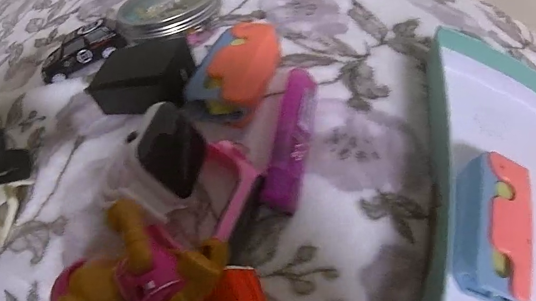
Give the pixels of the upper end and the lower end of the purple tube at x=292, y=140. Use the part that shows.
x=305, y=69 and x=278, y=212
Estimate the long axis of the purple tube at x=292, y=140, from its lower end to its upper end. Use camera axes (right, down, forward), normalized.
x=0.19, y=-0.82, z=0.55
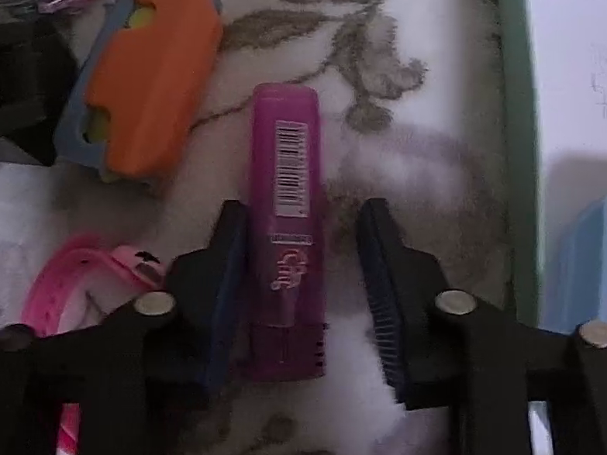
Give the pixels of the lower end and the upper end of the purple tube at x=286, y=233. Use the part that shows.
x=286, y=381 and x=287, y=84
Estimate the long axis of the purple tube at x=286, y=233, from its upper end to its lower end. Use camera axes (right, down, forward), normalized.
x=0.01, y=0.99, z=-0.16
